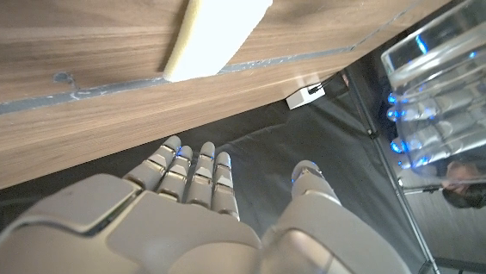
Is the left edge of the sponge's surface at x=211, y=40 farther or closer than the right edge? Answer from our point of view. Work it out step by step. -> Normal (right, down, forward): [0.42, 0.90, -0.13]
Result: Closer.
